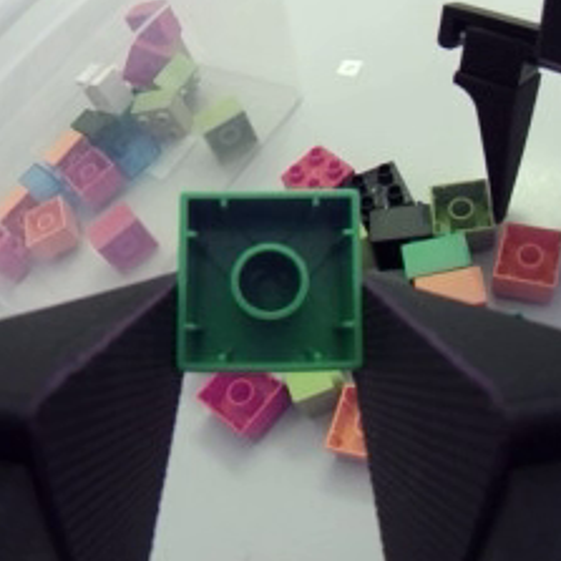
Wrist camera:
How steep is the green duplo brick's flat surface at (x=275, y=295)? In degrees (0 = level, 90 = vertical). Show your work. Normal (right, down, forward): [0.08, -0.02, -1.00]
Up: [-0.28, -0.45, -0.85]
Result: 34°
